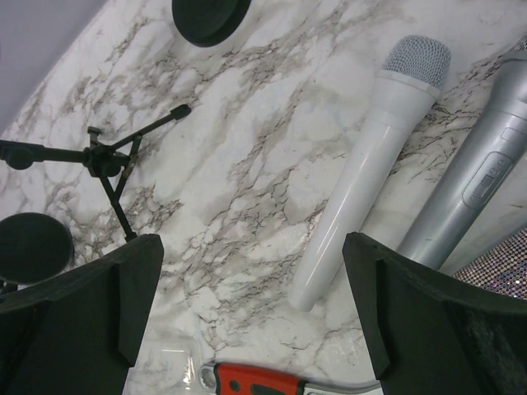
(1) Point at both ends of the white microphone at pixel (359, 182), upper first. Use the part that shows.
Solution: (432, 39) and (295, 307)
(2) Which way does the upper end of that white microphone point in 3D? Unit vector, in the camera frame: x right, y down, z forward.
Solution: x=0.36, y=-0.87, z=-0.33
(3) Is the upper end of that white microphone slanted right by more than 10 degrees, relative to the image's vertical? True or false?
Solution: true
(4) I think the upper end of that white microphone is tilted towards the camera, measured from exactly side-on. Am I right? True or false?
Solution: true
